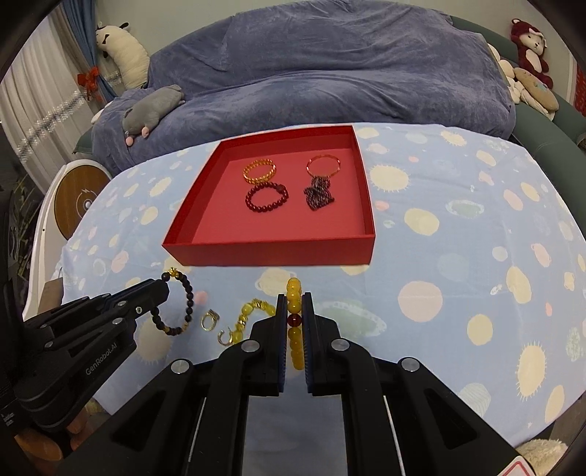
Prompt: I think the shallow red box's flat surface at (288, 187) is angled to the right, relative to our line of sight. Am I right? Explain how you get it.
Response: Normal (right, down, forward): x=-0.18, y=-0.59, z=-0.79
Result: No.

